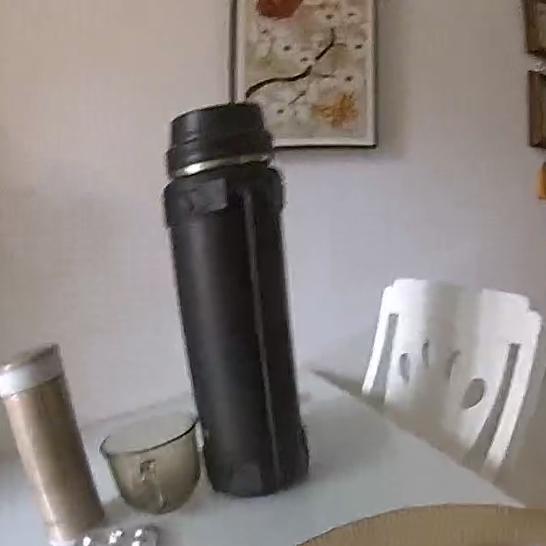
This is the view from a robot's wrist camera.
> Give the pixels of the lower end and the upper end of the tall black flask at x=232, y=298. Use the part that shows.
x=264, y=496 and x=215, y=104
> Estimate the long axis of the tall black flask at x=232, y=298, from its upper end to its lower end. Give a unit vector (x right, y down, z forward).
(0.13, 0.99, 0.02)
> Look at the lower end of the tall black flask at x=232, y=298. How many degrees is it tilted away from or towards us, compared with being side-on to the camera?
away by 3°
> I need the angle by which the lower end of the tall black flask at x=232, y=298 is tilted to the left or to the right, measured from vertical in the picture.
right by 7°
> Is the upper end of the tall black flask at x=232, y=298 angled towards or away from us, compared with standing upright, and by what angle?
away by 2°
